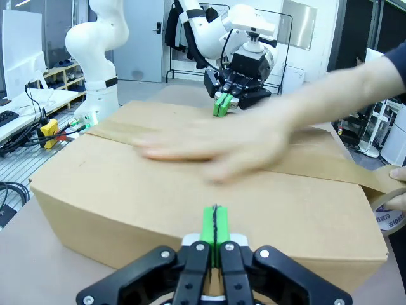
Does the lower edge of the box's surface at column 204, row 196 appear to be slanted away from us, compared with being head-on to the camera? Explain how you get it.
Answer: Normal (right, down, forward): (0.08, -0.84, -0.54)
Result: No.
